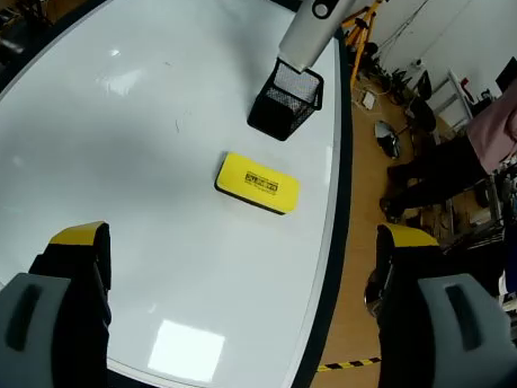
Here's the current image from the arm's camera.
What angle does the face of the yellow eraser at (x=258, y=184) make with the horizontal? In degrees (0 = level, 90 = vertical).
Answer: 4 deg
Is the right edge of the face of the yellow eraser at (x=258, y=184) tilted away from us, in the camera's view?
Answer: Yes
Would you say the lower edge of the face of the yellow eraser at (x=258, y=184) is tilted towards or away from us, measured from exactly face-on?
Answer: Towards us
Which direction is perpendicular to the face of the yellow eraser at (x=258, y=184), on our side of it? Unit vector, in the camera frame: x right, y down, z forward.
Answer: (0.34, -0.25, -0.91)
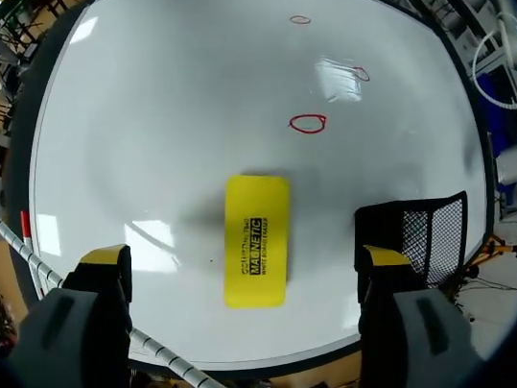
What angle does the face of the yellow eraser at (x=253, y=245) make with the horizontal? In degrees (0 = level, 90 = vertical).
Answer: 1 deg
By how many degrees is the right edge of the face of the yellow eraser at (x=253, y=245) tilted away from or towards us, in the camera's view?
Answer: Away from us by 7 deg
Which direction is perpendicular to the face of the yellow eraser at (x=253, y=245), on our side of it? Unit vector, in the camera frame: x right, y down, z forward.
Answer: (0.14, -0.04, -0.99)
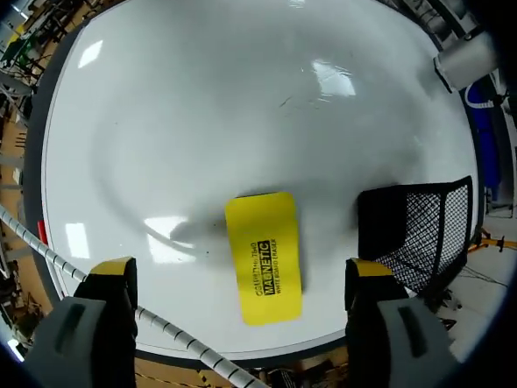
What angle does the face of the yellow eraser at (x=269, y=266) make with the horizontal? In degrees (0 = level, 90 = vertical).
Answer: 2 deg
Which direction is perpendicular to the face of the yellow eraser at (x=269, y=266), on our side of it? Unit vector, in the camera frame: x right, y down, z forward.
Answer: (0.05, 0.03, -1.00)
